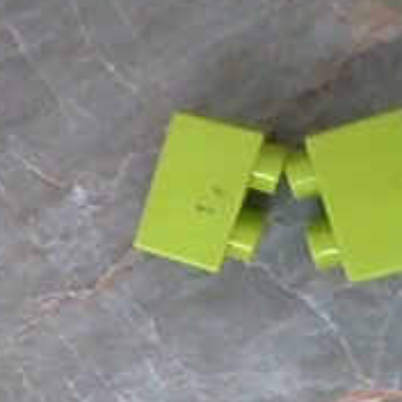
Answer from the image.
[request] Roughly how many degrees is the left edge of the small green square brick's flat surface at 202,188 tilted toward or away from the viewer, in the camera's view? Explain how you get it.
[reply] Normal (right, down, forward): (-0.14, 0.09, -0.99)
Result: 8° away
